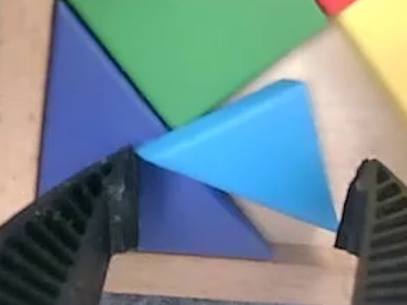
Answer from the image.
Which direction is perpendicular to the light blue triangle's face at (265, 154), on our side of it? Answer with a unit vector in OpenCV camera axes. [0.21, 0.36, -0.91]
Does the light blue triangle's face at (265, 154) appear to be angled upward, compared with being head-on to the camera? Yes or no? no
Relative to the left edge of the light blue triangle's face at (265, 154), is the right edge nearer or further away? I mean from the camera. further away
